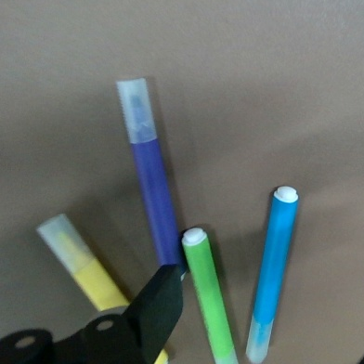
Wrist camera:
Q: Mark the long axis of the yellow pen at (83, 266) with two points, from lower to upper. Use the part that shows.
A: (118, 312) and (48, 219)
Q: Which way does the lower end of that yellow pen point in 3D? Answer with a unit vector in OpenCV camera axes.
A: x=0.52, y=0.84, z=0.15
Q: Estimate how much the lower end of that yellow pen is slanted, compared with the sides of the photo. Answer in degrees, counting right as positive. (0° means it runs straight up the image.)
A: 37
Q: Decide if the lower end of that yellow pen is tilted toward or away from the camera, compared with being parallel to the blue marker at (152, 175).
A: Toward the camera
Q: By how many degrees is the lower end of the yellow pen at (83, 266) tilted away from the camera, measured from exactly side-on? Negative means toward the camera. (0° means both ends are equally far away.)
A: 12
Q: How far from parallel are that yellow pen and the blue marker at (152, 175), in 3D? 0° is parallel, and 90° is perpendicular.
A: 21 degrees
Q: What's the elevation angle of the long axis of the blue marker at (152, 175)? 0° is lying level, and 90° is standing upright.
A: 2 degrees
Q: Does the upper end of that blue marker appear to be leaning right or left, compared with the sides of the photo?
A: Left
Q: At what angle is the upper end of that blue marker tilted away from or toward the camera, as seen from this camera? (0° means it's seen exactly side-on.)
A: 17 degrees toward the camera
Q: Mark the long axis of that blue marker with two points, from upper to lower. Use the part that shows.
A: (130, 79) and (174, 272)
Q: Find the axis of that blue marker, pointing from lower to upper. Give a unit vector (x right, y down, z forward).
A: x=-0.20, y=-0.93, z=-0.30
